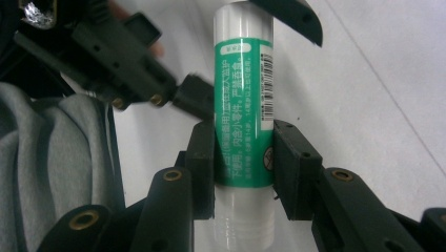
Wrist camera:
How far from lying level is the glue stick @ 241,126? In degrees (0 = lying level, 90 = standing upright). 17°.
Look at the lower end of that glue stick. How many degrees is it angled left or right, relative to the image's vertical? 0°.
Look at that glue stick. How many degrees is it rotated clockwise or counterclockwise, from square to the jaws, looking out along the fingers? 1° counterclockwise.
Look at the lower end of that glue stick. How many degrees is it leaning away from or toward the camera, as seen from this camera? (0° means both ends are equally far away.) 8° away.
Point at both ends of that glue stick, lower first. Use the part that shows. 241,251 and 240,2
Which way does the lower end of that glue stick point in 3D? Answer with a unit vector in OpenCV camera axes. x=0.01, y=0.99, z=0.10
